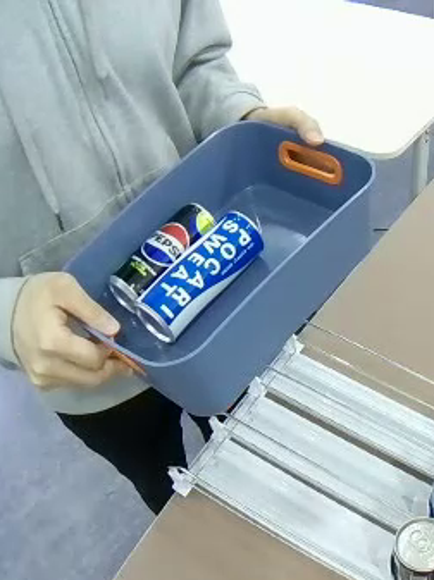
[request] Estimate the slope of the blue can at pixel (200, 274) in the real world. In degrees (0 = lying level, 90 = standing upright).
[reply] 3°
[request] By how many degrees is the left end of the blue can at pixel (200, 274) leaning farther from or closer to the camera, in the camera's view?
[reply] 20° closer to the camera
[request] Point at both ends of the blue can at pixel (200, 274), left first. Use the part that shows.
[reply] (147, 327) and (255, 223)
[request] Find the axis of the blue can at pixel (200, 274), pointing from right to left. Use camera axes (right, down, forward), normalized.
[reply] x=-0.67, y=0.66, z=-0.34
